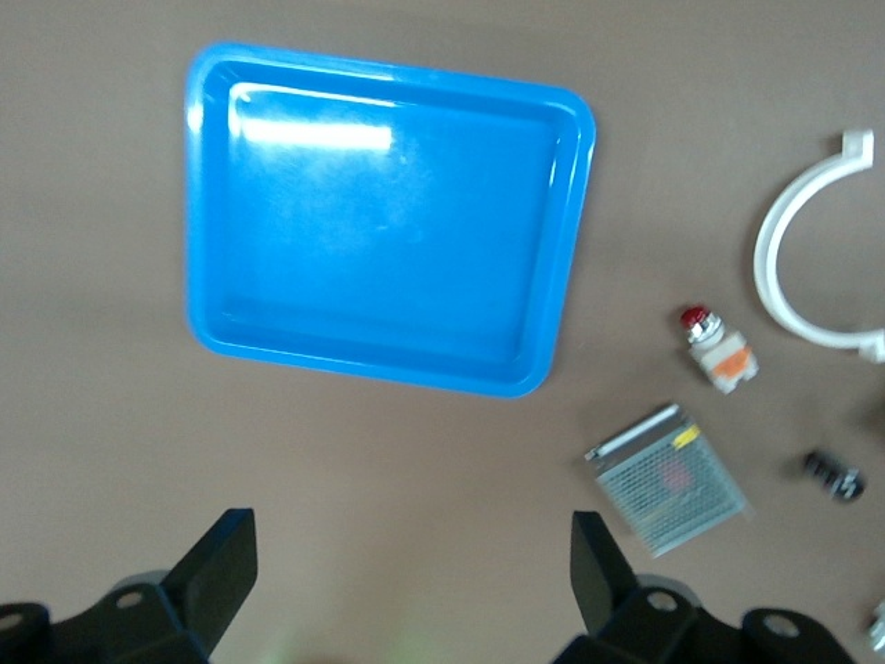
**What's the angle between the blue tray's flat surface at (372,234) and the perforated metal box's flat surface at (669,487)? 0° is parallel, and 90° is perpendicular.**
2 degrees

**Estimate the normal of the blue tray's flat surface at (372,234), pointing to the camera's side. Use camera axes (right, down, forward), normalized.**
x=-0.05, y=0.27, z=-0.96

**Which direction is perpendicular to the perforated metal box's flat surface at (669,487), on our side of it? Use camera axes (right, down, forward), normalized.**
x=-0.07, y=0.30, z=-0.95

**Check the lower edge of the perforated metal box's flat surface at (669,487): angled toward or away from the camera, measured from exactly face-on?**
away

